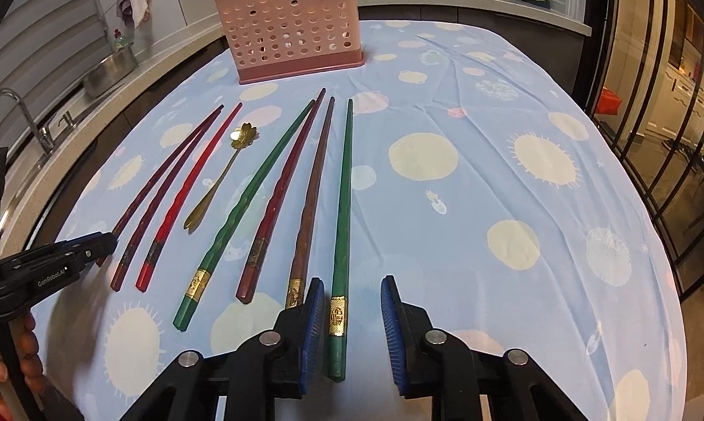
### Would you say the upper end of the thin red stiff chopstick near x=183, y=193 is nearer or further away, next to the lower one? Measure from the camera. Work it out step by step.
Ends: upper x=241, y=103; lower x=139, y=290
Axis, lower to upper (right, down, forward): (0.05, -0.76, 0.65)
Result: further away

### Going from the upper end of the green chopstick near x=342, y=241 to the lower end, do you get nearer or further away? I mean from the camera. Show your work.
Ends: lower x=335, y=382; upper x=351, y=99
Axis, upper to lower (right, down, forward): (-0.02, 0.75, -0.66)
Result: nearer

